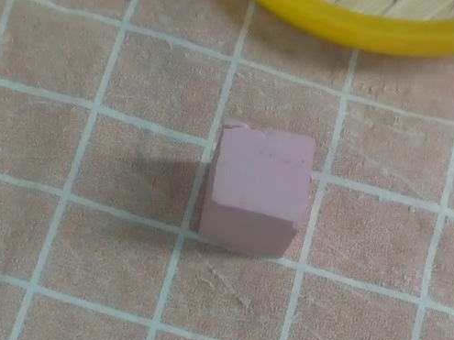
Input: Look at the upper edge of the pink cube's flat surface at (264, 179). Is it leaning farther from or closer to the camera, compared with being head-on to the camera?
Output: Farther.
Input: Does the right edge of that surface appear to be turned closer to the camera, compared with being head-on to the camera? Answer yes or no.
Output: No.
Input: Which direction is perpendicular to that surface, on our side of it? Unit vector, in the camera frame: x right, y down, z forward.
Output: [0.17, -0.46, -0.87]
